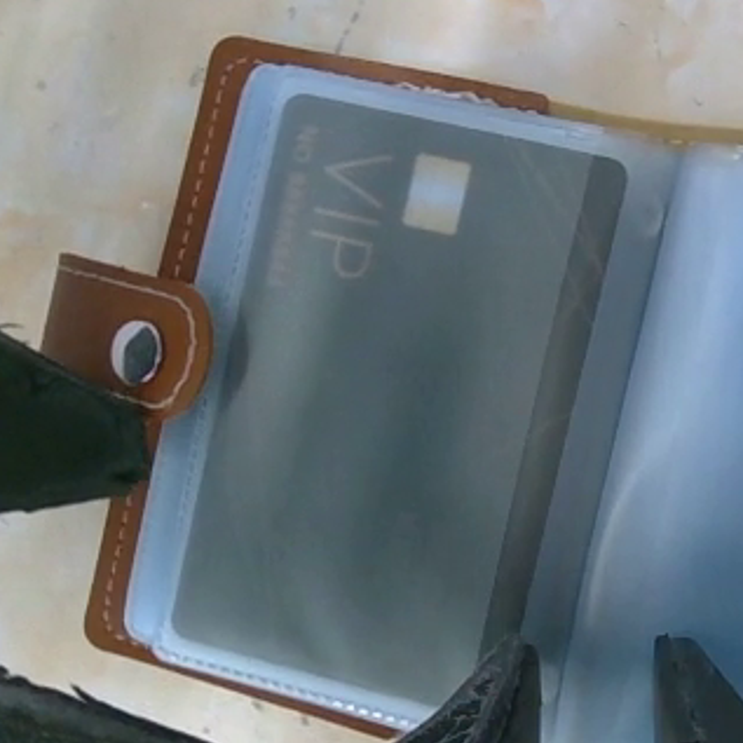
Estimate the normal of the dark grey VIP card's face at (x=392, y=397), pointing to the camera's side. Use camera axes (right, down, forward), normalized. [-0.40, -0.12, -0.91]
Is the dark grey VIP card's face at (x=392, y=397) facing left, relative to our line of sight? yep
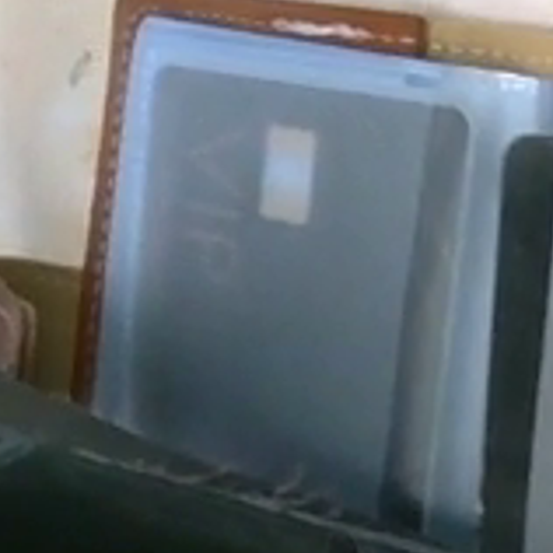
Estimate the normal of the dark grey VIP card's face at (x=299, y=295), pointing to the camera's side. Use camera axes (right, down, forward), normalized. [-0.74, -0.03, -0.68]
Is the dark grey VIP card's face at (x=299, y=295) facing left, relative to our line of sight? yep
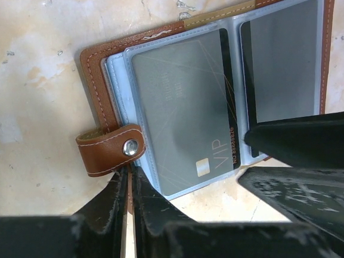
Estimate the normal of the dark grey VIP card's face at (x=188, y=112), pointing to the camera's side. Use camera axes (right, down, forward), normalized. [0.42, 0.26, -0.87]
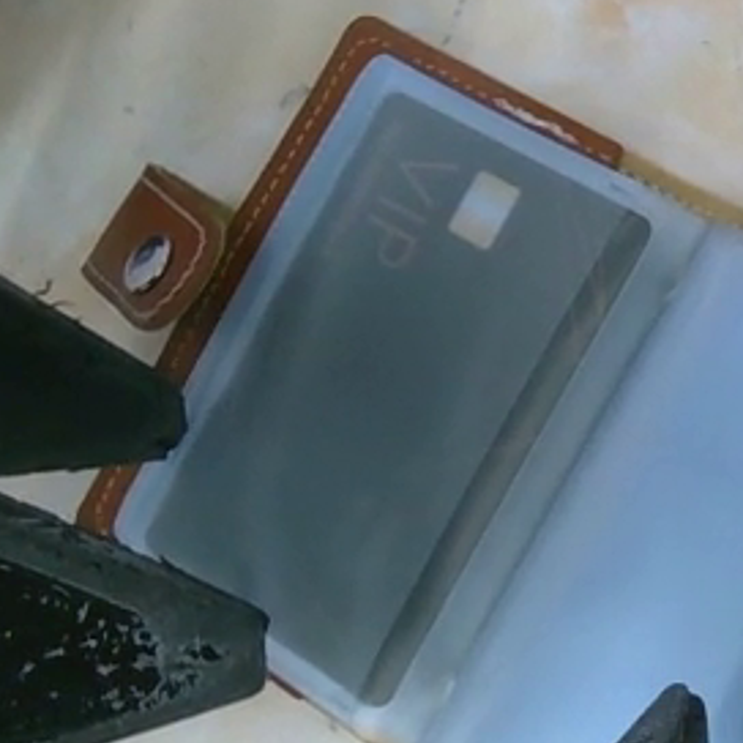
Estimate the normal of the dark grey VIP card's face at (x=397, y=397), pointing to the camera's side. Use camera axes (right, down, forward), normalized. [-0.56, -0.26, -0.78]
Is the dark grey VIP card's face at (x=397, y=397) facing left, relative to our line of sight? yep
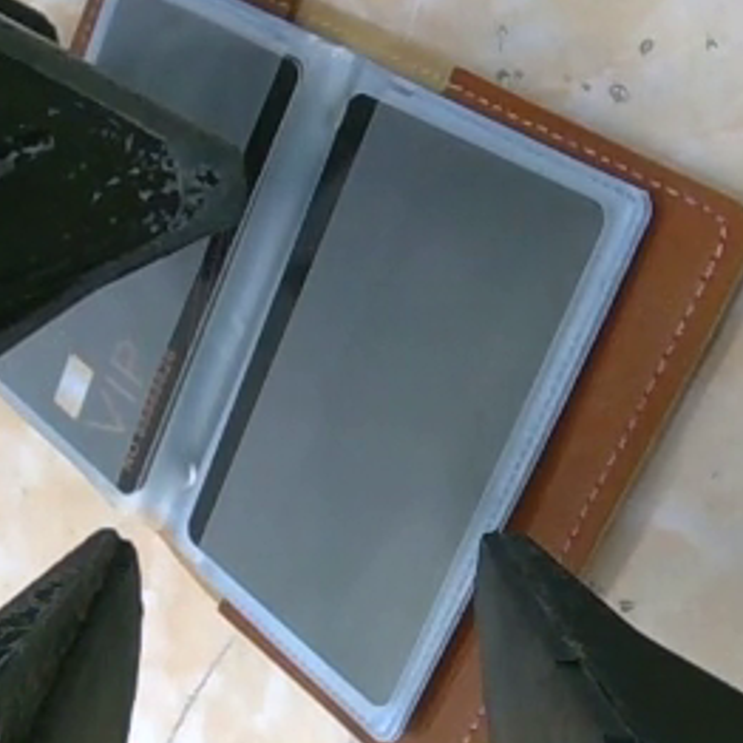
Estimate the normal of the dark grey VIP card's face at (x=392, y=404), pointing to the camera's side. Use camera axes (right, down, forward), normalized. [-0.63, -0.03, -0.77]
